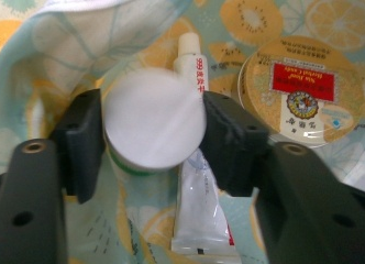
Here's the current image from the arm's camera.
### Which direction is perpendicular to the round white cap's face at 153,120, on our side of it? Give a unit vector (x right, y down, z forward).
x=0.28, y=-0.31, z=-0.91

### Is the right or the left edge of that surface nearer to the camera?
left

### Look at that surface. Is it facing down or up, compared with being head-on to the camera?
up

